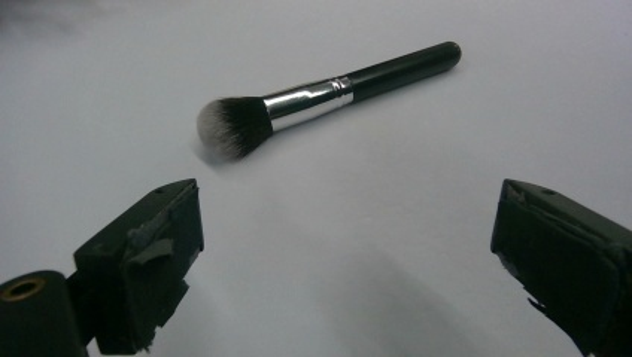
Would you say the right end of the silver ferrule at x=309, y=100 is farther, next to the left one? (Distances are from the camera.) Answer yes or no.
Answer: Yes.
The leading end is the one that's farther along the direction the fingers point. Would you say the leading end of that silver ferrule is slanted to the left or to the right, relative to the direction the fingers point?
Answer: Right.
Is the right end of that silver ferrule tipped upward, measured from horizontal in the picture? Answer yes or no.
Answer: Yes.
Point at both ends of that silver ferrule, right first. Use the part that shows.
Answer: x=351, y=89 and x=267, y=112
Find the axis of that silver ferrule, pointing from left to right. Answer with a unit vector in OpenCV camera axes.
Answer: x=0.93, y=-0.31, z=0.21
